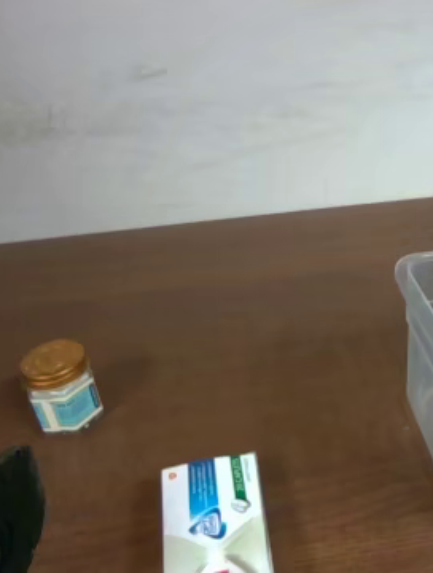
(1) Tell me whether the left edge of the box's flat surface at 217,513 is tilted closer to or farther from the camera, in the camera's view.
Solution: Farther.
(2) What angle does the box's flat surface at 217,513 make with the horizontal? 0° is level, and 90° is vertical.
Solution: 11 degrees.
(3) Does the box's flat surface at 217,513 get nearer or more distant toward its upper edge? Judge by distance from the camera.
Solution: More distant.
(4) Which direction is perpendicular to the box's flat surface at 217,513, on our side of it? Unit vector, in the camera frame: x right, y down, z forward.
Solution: [-0.20, -0.75, -0.64]
